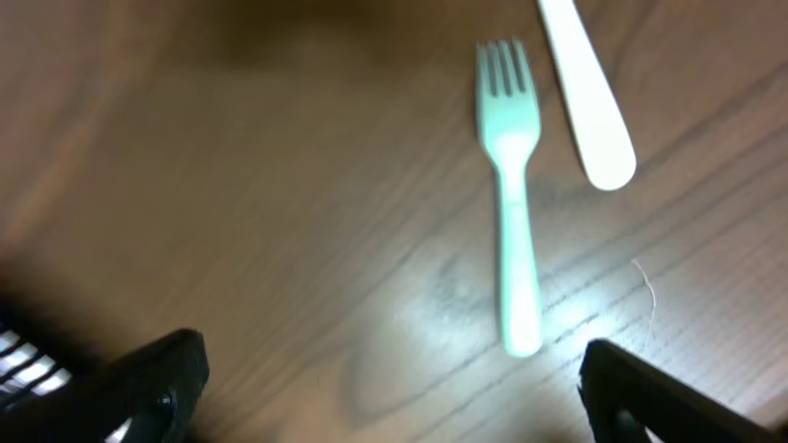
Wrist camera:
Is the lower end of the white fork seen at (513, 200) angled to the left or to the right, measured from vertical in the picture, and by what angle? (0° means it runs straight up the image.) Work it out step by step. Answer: Ends: lower (524, 356); upper (501, 41)
Result: To the right by 4 degrees.
